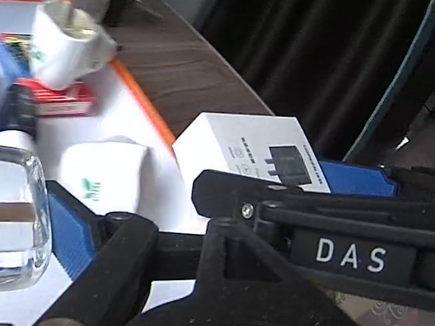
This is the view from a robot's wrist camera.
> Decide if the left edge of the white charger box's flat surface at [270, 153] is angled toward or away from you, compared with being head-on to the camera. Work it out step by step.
Normal (right, down, forward): (0.60, -0.53, -0.60)
Result: toward
